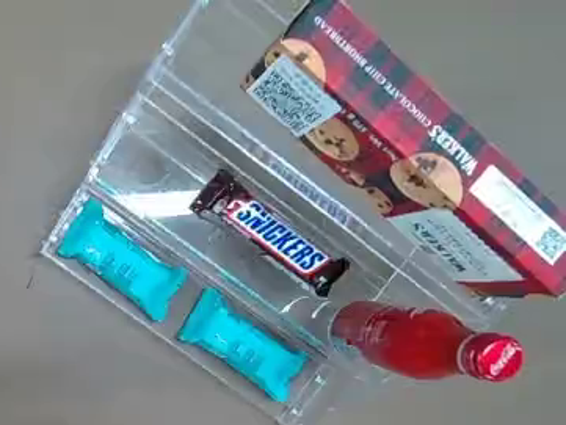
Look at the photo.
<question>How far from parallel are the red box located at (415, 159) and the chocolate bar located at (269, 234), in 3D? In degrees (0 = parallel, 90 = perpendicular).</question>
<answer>5°</answer>
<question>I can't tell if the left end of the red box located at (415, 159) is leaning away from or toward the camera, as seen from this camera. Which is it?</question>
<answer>toward</answer>
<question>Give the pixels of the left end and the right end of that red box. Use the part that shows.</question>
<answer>(281, 34) and (559, 294)</answer>
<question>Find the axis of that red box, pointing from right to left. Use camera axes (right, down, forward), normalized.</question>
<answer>x=-0.72, y=-0.67, z=-0.18</answer>
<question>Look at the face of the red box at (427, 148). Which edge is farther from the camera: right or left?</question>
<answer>right</answer>
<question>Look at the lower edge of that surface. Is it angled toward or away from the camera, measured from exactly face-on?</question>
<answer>toward</answer>
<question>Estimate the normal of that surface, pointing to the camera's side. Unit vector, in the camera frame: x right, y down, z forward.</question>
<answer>x=0.33, y=-0.09, z=-0.94</answer>
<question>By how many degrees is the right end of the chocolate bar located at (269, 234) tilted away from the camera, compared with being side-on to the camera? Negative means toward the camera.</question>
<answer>11</answer>
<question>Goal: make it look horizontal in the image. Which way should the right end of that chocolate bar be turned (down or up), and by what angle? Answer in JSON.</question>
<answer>{"turn": "up", "degrees": 36}</answer>
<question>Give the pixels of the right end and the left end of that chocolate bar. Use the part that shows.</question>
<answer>(336, 284) and (204, 186)</answer>
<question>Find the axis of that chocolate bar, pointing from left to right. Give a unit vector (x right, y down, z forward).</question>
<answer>x=0.78, y=0.60, z=0.19</answer>
